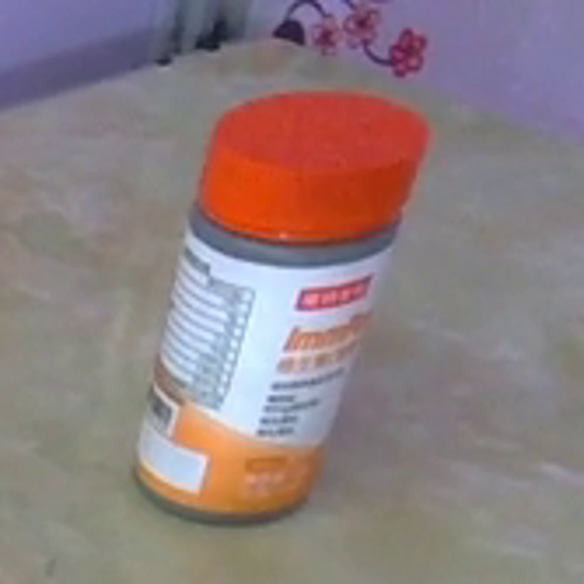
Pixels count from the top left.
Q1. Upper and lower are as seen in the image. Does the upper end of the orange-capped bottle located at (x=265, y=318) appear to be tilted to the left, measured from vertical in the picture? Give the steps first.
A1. Ends: upper (x=335, y=91); lower (x=205, y=520)
Result: no

